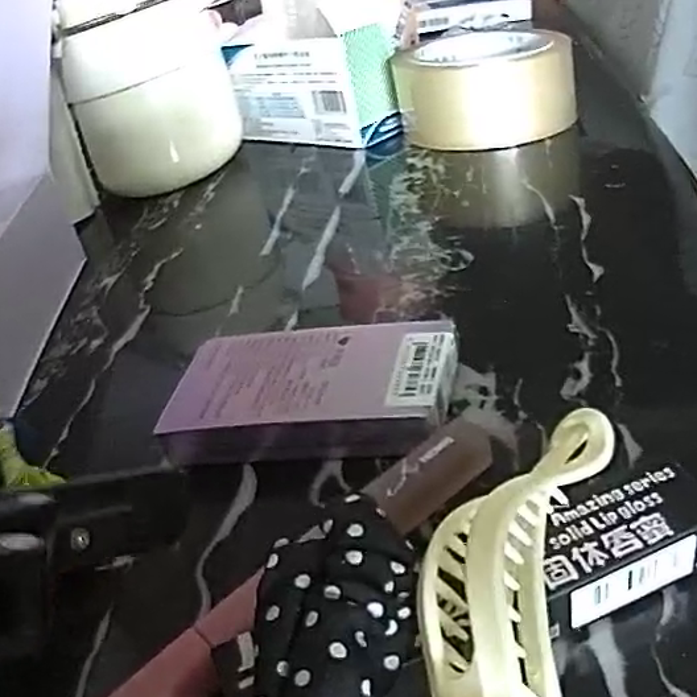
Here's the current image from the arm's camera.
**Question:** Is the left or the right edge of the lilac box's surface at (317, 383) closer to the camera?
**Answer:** the right edge

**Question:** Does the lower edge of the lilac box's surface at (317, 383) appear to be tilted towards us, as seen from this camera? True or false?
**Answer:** true

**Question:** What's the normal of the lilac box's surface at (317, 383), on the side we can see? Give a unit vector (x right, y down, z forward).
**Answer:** [-0.24, -0.81, -0.54]

